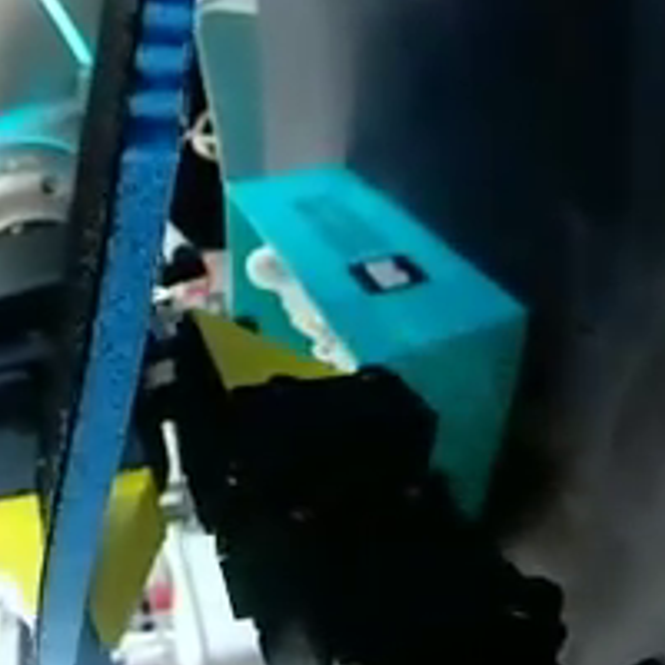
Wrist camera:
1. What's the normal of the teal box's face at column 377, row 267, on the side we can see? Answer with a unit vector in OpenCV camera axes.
x=0.00, y=-0.83, z=-0.56
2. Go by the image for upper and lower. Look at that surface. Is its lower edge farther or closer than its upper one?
Closer
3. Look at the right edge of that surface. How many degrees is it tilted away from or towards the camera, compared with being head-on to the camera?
0 deg
